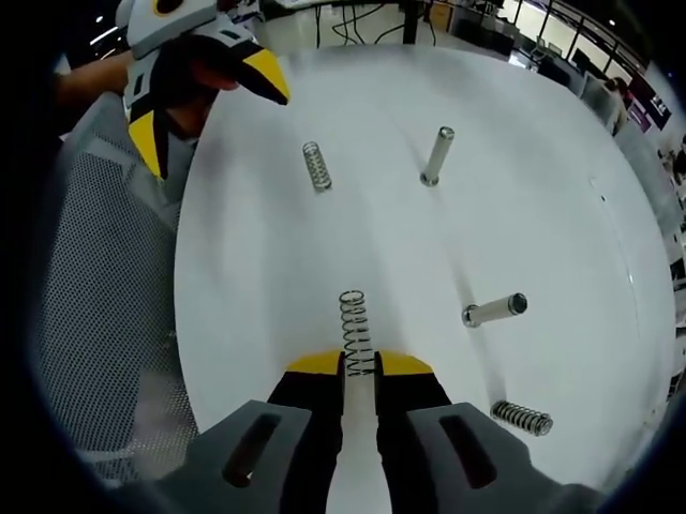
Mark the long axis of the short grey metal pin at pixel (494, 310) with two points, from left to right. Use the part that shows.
(462, 318) and (526, 300)
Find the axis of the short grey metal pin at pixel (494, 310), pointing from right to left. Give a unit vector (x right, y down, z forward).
x=0.09, y=0.34, z=0.94
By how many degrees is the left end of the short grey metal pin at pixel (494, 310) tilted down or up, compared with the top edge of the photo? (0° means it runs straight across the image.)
16° down
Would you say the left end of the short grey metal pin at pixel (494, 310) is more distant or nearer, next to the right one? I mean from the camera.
more distant
